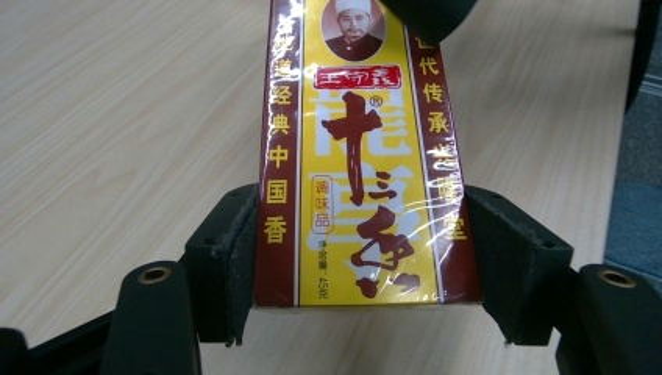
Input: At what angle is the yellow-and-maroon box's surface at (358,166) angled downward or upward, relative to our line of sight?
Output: upward by 23 degrees
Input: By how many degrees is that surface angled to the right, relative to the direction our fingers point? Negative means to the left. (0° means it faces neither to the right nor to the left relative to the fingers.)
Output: 2
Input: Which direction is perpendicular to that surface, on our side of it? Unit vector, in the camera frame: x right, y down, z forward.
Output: x=0.02, y=-0.33, z=-0.94
